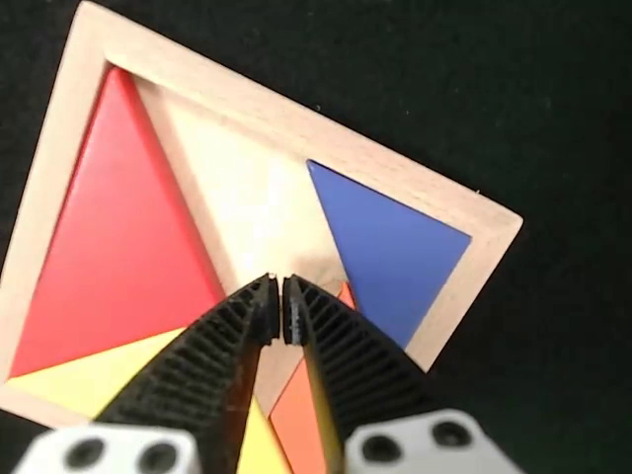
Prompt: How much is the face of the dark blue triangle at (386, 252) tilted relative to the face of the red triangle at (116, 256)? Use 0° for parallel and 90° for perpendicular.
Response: 2 deg

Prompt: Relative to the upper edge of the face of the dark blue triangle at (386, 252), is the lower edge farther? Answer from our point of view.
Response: Yes

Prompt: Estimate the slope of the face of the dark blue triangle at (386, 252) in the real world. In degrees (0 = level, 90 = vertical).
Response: 2 deg

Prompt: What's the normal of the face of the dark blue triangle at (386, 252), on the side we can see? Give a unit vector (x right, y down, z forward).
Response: x=-0.01, y=0.28, z=-0.96

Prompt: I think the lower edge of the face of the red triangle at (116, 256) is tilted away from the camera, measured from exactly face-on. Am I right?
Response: Yes

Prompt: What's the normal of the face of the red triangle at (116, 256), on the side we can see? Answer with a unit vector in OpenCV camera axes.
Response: x=0.02, y=0.27, z=-0.96

